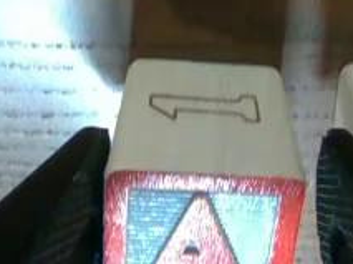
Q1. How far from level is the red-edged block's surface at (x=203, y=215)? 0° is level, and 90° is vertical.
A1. 4 degrees

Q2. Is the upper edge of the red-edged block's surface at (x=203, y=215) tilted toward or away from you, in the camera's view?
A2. Toward

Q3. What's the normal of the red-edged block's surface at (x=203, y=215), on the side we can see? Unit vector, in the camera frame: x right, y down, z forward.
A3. [-0.04, 0.57, -0.82]

